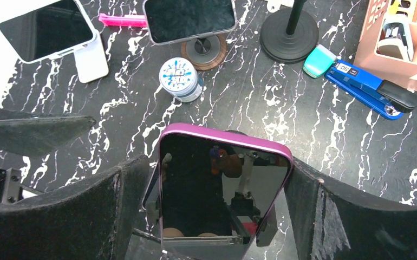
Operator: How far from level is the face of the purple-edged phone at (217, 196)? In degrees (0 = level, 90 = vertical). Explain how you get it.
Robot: Normal (right, down, forward): x=-0.13, y=0.59, z=-0.79
Up: x=-0.18, y=-0.12, z=-0.98
Result: 44 deg
